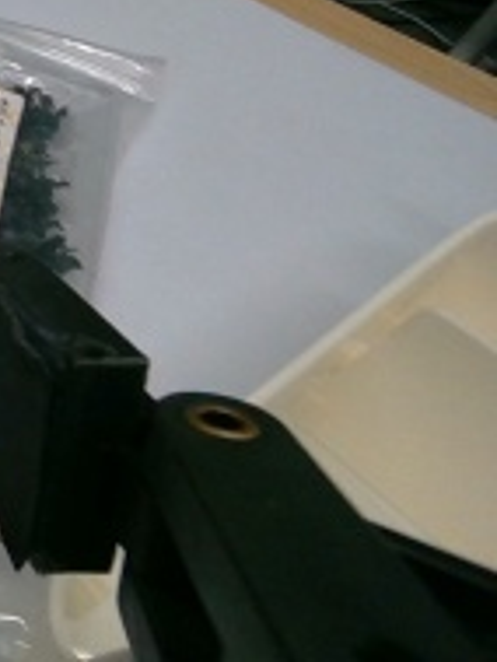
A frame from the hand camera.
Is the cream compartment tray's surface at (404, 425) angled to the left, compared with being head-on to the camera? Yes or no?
Yes
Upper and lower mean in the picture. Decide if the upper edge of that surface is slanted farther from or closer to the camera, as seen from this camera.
Closer
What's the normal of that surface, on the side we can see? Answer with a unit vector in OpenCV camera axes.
(-0.51, 0.45, -0.73)
